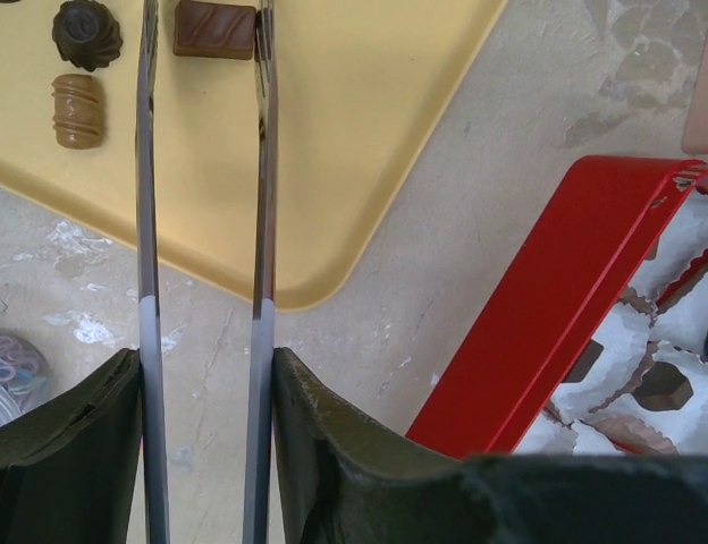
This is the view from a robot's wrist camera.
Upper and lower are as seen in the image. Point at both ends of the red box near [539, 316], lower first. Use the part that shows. [440, 462] and [654, 146]
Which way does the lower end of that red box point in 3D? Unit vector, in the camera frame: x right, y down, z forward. x=-0.47, y=0.87, z=0.14
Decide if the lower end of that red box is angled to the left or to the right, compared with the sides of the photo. left
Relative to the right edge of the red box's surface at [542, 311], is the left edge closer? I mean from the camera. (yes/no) no
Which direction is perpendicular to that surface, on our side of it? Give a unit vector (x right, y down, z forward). x=-0.83, y=-0.38, z=-0.41
